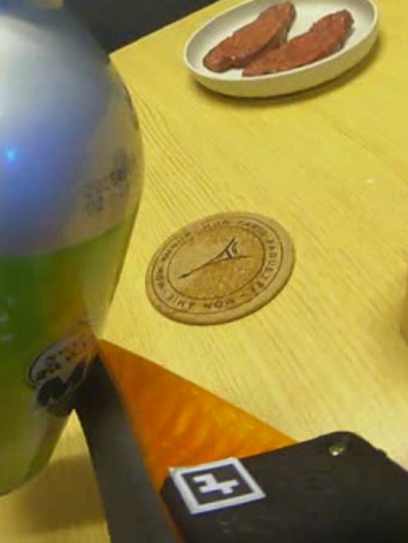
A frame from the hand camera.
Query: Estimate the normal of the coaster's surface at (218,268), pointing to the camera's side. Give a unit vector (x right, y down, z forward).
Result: [-0.25, -0.63, -0.73]
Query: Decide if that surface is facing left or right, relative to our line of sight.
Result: left
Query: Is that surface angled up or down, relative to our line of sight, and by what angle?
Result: 41° up
